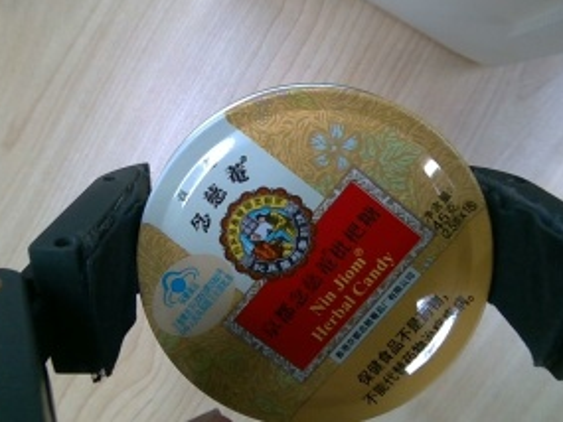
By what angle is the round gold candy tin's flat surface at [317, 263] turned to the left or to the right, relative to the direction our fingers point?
0 degrees
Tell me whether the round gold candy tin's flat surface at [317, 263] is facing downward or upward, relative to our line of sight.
downward
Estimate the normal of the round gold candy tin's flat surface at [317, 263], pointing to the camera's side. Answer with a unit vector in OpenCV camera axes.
(0.04, 0.18, -0.98)
